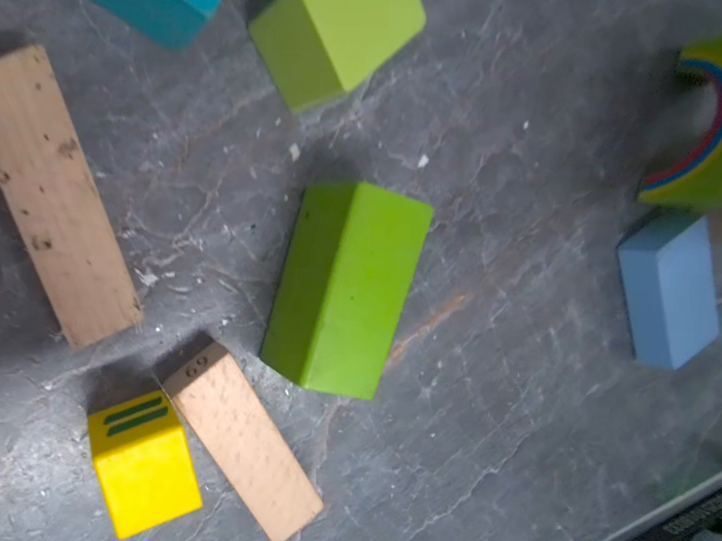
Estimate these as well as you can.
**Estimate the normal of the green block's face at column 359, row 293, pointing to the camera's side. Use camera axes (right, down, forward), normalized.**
[0.62, 0.14, -0.77]

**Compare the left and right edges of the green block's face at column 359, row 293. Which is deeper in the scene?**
right

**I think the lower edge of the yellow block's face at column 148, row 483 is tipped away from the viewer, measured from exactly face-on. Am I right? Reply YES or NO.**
YES

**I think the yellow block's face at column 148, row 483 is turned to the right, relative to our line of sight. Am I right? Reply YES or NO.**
YES

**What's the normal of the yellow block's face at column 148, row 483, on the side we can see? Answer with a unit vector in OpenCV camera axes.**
[0.58, 0.14, -0.80]

